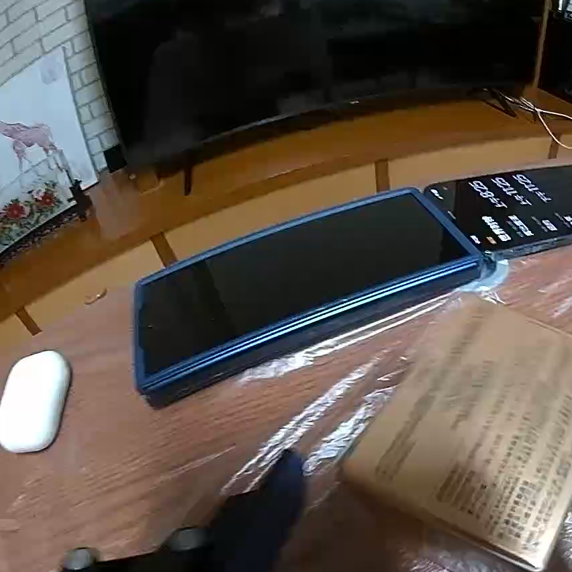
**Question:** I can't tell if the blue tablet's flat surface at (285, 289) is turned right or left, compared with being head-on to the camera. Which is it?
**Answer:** left

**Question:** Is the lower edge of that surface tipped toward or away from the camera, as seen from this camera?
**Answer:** toward

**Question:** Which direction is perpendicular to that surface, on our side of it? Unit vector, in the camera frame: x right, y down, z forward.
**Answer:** x=-0.21, y=-0.70, z=-0.68

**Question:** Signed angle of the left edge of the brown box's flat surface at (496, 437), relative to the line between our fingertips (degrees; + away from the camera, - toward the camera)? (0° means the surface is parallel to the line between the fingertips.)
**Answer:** -1

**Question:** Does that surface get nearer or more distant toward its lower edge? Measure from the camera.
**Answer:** nearer

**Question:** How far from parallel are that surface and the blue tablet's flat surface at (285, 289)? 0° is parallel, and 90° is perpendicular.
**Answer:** 2°

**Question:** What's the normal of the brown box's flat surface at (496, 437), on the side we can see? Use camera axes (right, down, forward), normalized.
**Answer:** x=-0.24, y=-0.70, z=-0.67

